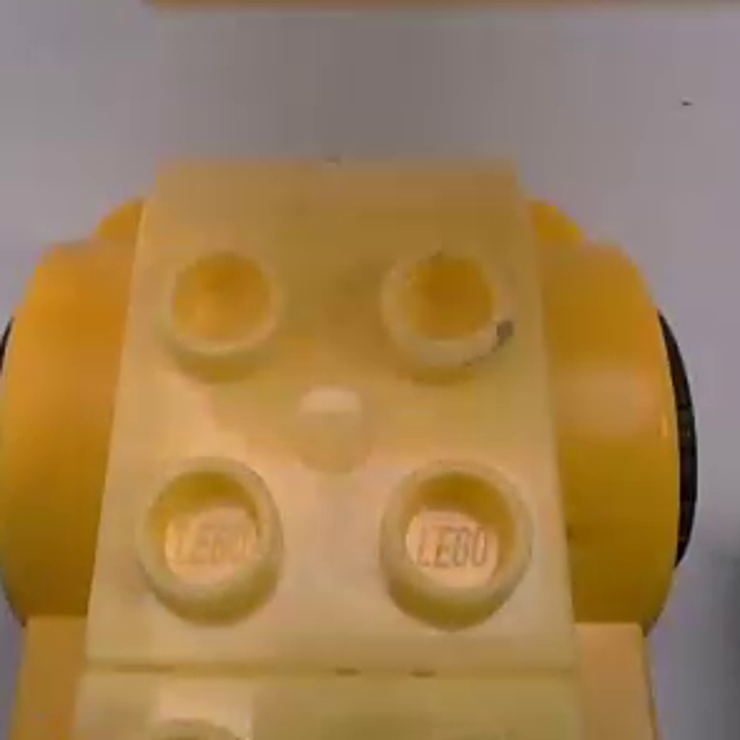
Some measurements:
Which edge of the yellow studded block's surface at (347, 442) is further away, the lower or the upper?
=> The upper edge.
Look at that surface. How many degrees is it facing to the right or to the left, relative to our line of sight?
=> 0 deg.
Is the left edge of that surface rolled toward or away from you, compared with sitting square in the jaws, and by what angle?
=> 0 deg.
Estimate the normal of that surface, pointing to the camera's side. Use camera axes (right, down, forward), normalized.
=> (0.02, -0.36, -0.93)
